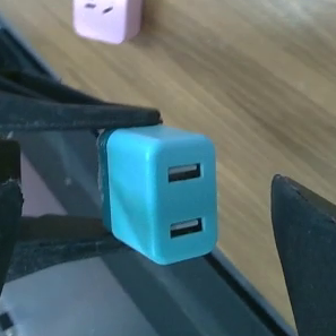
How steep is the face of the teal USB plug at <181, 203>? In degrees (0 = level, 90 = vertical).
73°

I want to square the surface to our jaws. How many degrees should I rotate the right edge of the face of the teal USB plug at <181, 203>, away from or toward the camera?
turn it toward the camera by 24°

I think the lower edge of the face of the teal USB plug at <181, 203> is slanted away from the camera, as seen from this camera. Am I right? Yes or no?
yes

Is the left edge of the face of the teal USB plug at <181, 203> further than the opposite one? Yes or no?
no

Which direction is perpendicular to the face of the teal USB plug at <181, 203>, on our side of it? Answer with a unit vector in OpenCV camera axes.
x=0.41, y=0.19, z=-0.89

